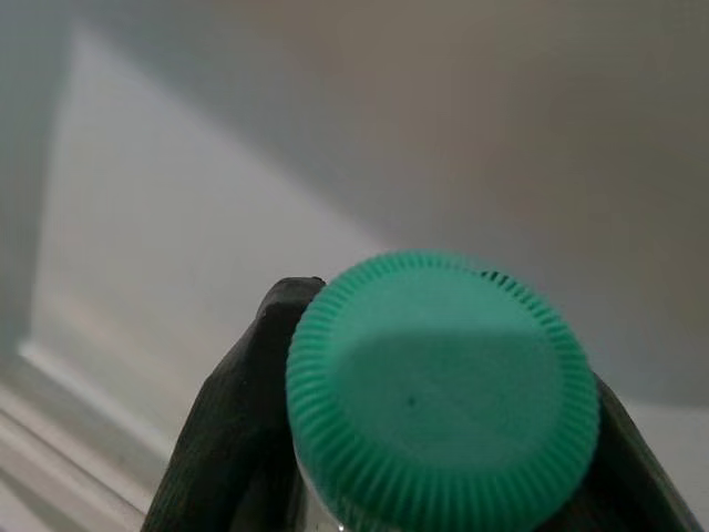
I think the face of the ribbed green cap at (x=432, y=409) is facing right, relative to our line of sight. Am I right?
Yes

